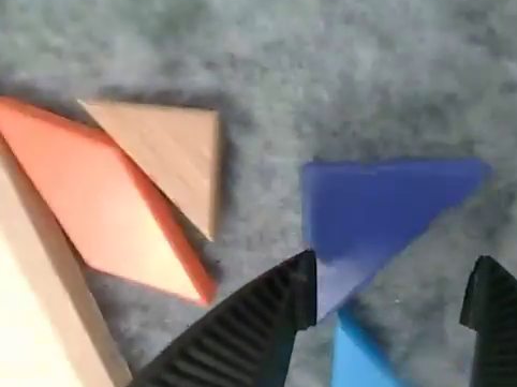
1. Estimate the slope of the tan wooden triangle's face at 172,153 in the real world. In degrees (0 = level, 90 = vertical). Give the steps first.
Normal (right, down, forward): x=-0.22, y=0.26, z=-0.94
Up: x=-0.20, y=0.29, z=-0.94
Result: 2°
